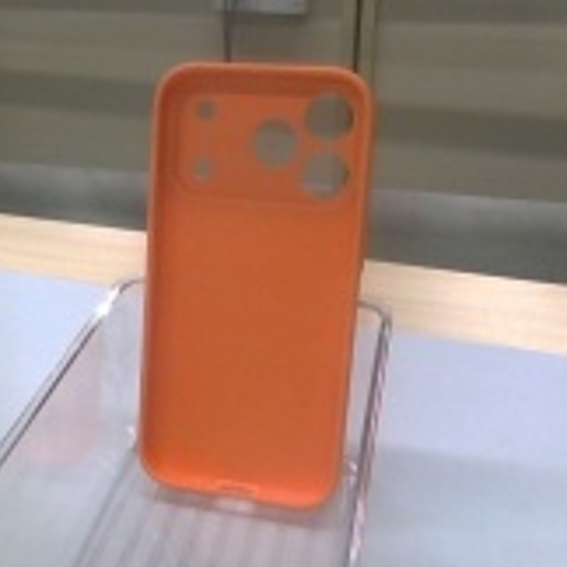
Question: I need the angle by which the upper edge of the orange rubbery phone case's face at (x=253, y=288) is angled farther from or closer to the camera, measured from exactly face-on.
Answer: 8° closer to the camera.

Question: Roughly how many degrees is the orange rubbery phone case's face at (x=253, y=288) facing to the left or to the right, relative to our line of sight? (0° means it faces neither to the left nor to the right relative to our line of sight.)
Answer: 11° to the left.

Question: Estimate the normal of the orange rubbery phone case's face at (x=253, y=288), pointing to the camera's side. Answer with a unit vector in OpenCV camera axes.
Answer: (-0.15, 0.13, -0.98)

